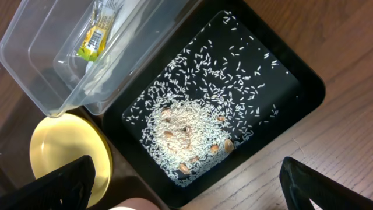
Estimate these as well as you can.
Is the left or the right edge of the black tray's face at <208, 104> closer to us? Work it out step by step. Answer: Normal (right, down, forward): (-0.26, 0.12, -0.96)
Result: right
